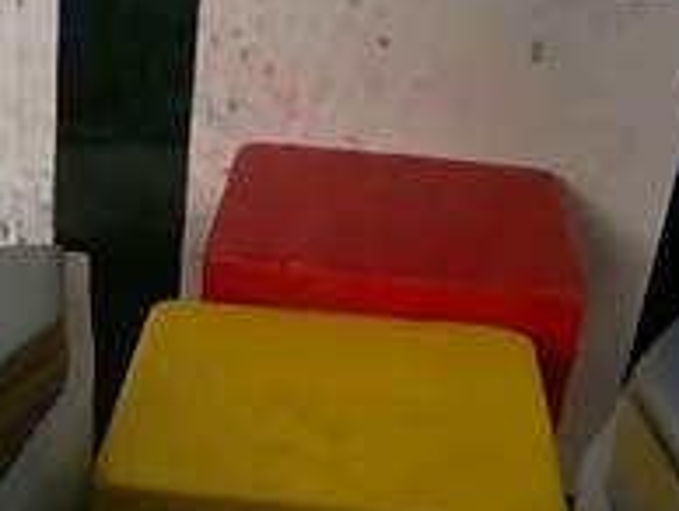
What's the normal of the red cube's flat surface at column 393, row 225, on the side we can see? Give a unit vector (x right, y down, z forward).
[0.12, -0.91, -0.39]

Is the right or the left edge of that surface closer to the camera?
The left edge

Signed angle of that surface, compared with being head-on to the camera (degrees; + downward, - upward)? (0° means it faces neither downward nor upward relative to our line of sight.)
-68

